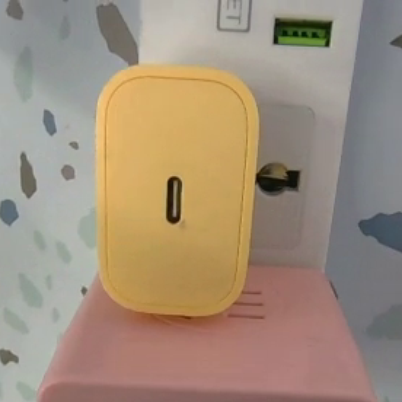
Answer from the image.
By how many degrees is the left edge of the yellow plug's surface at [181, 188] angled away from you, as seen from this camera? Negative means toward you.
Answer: 4
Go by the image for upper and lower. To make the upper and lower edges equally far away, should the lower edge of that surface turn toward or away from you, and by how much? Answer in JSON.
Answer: {"turn": "toward", "degrees": 2}
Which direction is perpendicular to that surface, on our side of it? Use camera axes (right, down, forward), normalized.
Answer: (-0.04, 0.06, -1.00)
